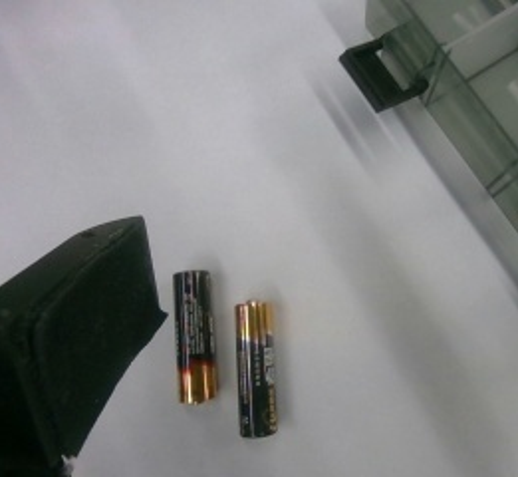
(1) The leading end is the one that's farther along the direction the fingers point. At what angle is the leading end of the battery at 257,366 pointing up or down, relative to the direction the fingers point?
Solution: 62 deg up
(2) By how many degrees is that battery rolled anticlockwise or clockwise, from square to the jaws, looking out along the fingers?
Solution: 4 deg anticlockwise
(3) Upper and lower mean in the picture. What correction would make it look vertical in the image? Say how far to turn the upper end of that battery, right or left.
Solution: Turn it 2 deg right
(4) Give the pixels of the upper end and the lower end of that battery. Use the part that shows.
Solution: 255,300 and 259,436
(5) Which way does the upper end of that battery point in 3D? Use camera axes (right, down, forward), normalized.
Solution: x=-0.03, y=-0.98, z=0.18
